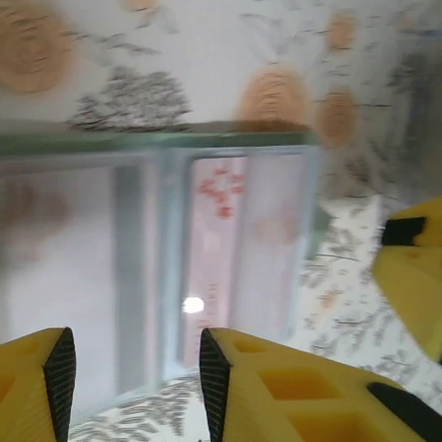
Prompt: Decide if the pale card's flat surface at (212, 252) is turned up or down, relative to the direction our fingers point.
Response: Up.

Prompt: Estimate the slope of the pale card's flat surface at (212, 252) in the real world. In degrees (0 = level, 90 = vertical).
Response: 0 degrees.

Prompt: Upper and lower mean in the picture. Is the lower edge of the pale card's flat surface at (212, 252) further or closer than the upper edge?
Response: Further.

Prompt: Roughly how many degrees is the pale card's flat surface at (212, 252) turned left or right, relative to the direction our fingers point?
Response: Right by 28 degrees.

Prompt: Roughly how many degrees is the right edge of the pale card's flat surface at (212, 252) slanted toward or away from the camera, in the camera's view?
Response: Away from the camera by 41 degrees.

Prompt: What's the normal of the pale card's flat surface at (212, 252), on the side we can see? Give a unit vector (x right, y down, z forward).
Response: x=0.64, y=0.25, z=-0.72

